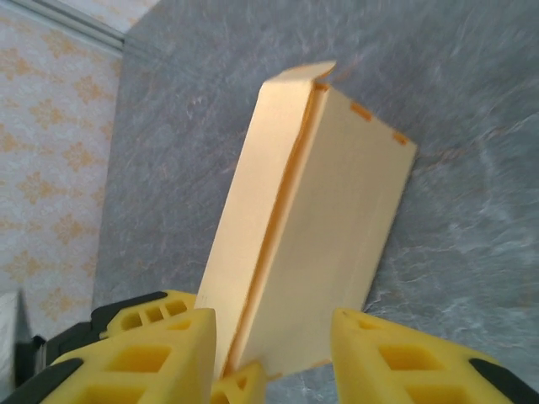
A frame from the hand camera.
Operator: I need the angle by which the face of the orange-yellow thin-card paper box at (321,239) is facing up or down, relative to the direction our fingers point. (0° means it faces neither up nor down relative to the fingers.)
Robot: 6 degrees up
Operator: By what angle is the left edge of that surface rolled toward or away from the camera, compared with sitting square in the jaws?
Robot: 42 degrees toward the camera
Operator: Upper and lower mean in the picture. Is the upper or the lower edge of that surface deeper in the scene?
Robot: the lower edge
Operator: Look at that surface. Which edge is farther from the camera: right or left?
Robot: the right edge
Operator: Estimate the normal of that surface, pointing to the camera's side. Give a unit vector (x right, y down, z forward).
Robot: (0.66, 0.26, -0.71)
